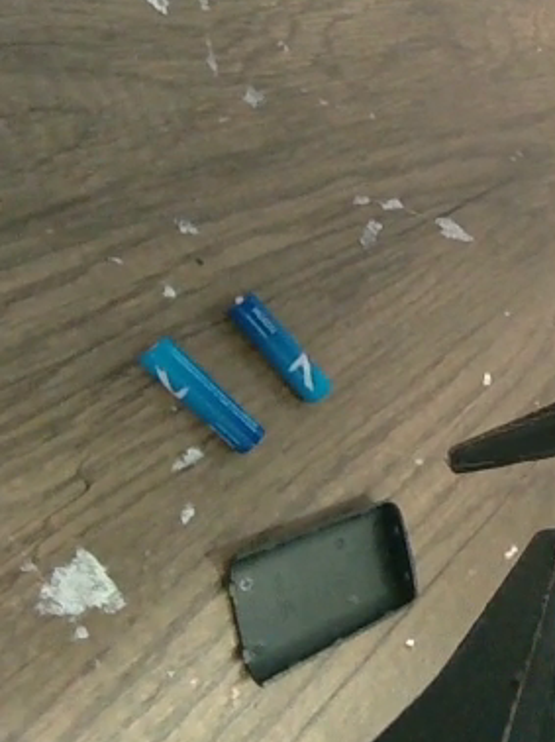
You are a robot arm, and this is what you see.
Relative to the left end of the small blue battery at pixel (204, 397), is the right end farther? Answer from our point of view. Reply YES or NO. YES
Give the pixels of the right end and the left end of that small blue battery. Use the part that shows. (256, 443) and (150, 348)
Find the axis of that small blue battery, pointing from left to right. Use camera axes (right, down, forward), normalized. [0.67, 0.70, 0.25]
